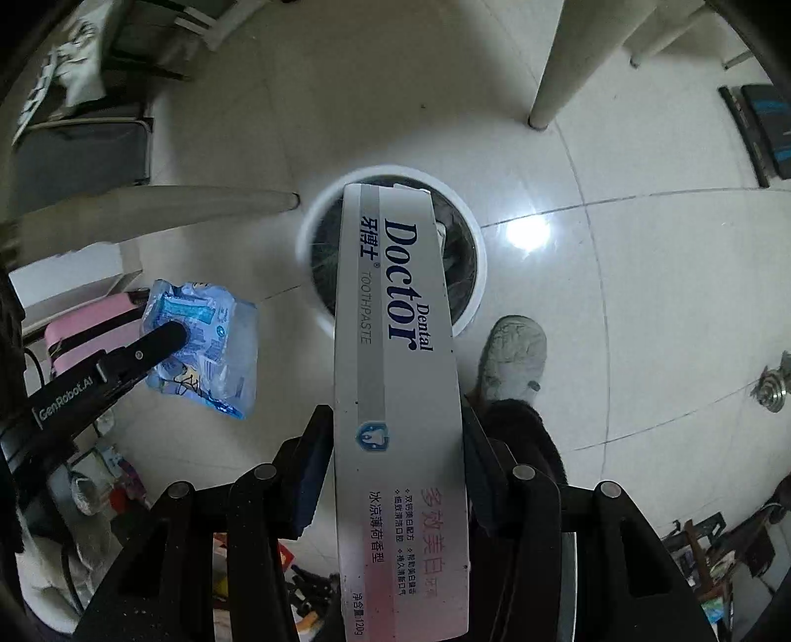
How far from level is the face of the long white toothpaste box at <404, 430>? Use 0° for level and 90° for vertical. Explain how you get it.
Normal (right, down, forward): (0.22, -0.43, -0.88)
Up: (-0.24, 0.29, -0.92)
Result: 51 degrees
